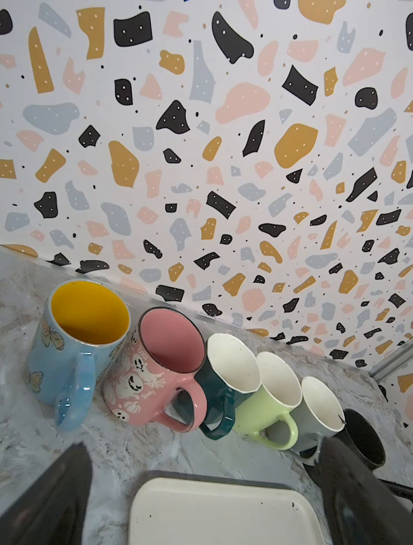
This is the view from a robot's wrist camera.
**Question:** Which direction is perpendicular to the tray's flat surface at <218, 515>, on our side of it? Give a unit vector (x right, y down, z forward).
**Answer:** (0.52, -0.69, -0.50)

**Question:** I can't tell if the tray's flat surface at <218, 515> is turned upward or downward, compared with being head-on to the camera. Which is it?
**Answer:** up

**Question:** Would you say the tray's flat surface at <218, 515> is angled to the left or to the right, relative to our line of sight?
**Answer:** right

